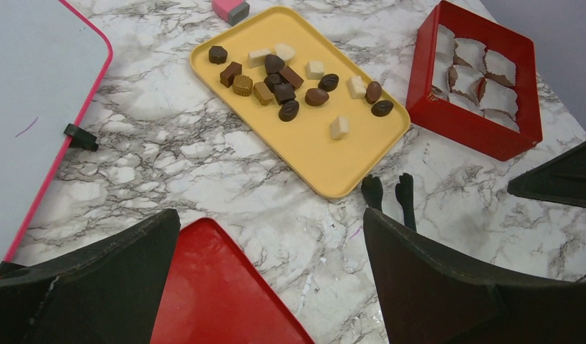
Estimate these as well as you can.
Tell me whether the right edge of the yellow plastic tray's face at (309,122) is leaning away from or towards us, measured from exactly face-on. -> away from us
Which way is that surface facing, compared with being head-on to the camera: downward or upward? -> upward
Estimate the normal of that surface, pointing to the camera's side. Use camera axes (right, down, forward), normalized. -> [0.24, -0.40, -0.88]
